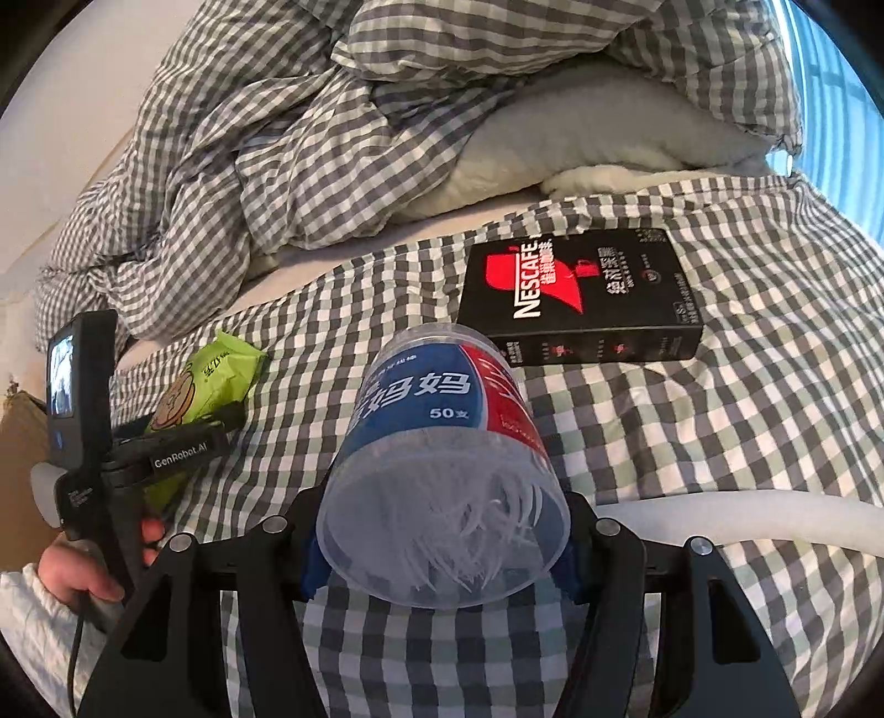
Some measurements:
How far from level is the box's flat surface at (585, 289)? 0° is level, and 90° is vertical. 4 degrees
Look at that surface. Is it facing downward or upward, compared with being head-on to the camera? upward
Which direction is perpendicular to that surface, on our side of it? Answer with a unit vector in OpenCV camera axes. [-0.33, -0.58, -0.75]
